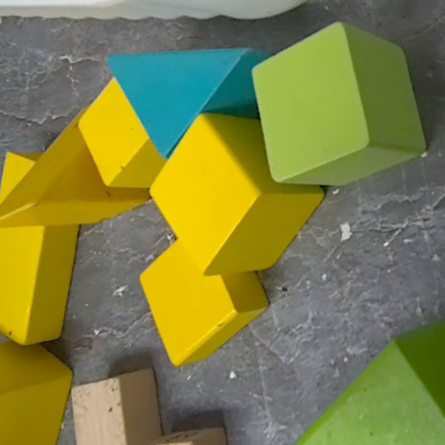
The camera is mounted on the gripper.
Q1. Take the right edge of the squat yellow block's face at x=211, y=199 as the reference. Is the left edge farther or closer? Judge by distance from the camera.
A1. farther

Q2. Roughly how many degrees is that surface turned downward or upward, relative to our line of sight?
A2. 0°

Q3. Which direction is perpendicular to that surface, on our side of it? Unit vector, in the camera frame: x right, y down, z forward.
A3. x=-0.68, y=0.03, z=-0.73

